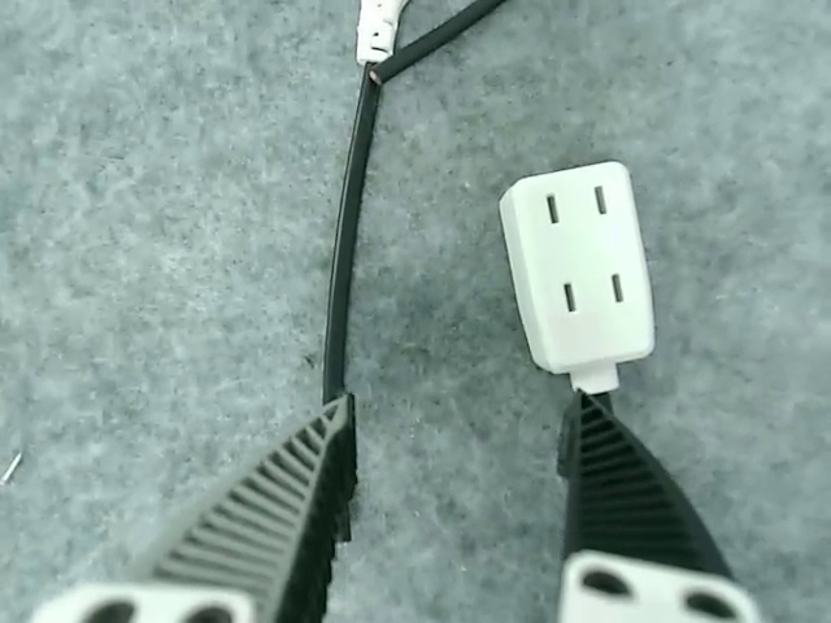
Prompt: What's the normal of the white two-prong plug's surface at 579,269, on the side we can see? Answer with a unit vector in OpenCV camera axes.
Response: (0.01, 0.01, -1.00)

